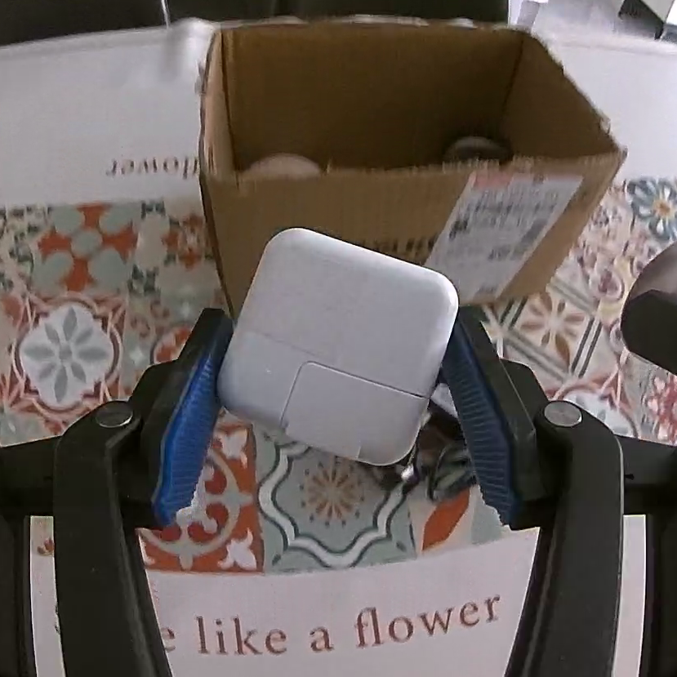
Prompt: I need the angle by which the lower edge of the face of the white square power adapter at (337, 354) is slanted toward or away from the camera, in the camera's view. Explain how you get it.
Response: Normal (right, down, forward): (0.00, -0.03, -1.00)
Result: 0°

